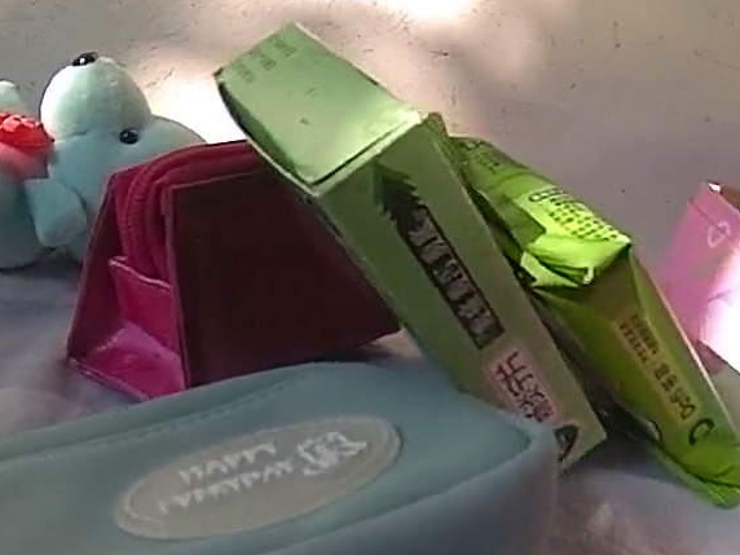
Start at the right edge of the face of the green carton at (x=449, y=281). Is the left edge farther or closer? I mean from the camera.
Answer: closer
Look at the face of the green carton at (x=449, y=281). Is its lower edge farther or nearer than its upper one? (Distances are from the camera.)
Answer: farther
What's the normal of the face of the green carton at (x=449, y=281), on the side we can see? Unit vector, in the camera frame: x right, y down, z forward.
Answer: (0.40, 0.48, -0.79)
